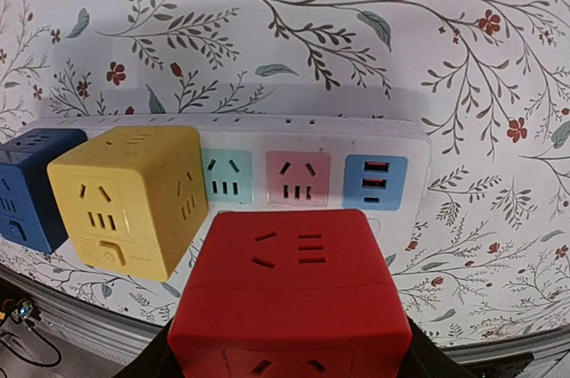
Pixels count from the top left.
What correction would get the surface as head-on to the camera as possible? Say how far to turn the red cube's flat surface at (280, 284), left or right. Turn it right by 2 degrees
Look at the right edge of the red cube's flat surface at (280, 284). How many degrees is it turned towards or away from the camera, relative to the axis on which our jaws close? 0 degrees
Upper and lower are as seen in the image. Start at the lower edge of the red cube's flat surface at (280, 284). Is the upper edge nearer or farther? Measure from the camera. Farther
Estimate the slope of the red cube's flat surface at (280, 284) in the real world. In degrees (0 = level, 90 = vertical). 89 degrees
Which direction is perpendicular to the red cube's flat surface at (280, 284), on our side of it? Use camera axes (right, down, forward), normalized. (-0.02, -0.88, -0.47)
